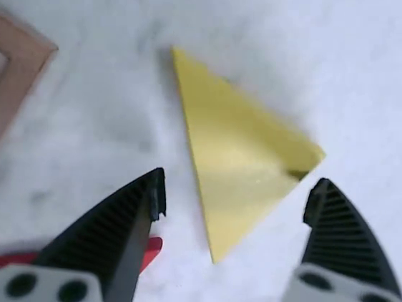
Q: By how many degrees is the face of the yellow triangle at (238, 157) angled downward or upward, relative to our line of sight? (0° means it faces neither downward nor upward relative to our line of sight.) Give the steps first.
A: Normal (right, down, forward): (0.03, 0.47, -0.88)
Result: 29° down
